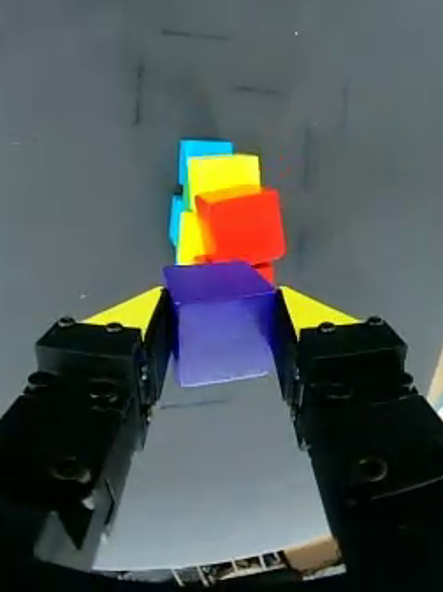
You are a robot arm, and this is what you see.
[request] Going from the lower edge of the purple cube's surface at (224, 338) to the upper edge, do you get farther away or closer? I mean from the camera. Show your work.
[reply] Normal (right, down, forward): x=0.25, y=0.42, z=-0.87
Result: closer
